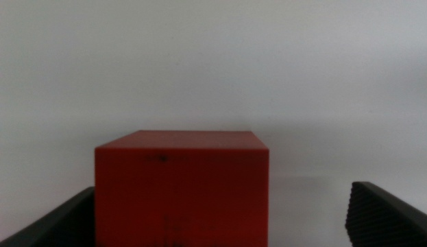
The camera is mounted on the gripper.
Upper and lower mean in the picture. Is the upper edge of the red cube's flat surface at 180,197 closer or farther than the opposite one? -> Closer.
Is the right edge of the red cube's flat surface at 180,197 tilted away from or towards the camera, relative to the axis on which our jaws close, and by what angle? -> 2° away from the camera.
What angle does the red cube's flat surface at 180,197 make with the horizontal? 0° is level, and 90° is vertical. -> 1°.
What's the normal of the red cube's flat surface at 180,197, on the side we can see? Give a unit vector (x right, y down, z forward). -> x=0.01, y=0.07, z=-1.00
